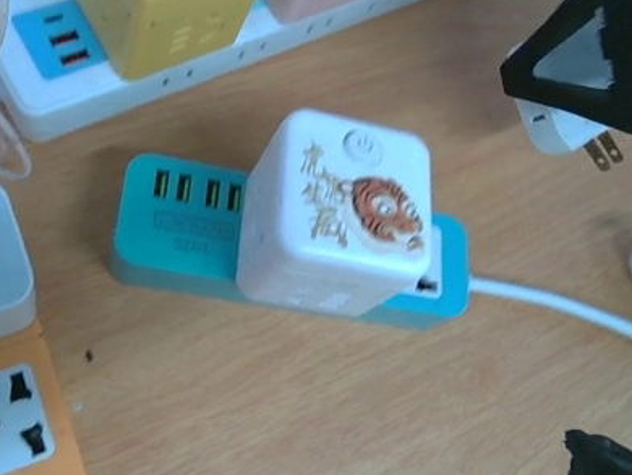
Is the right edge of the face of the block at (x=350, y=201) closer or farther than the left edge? farther
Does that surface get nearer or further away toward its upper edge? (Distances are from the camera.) further away
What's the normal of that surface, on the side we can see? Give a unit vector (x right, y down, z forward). x=0.34, y=-0.35, z=-0.87
